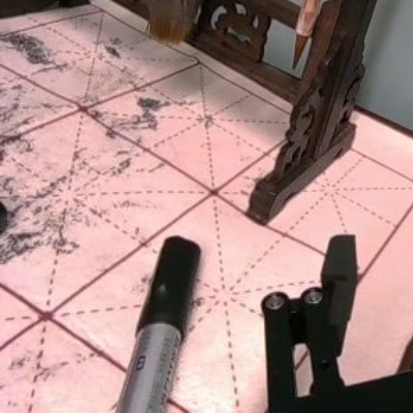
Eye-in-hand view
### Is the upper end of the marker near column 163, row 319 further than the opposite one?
yes

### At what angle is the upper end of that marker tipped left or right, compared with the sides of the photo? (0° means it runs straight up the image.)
15° right

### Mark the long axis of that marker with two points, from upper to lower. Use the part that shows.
column 185, row 237 and column 137, row 412

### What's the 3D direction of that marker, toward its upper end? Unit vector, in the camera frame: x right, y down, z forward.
(0.15, -0.75, 0.65)

